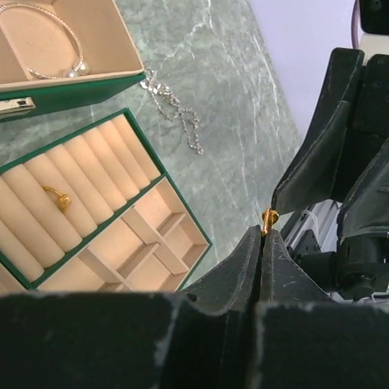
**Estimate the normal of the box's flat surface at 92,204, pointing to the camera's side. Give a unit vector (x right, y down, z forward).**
x=0.73, y=-0.24, z=-0.64

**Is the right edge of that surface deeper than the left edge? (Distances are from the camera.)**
Yes.

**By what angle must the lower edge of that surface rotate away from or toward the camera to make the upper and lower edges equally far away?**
Turn it 16 deg away from the camera.

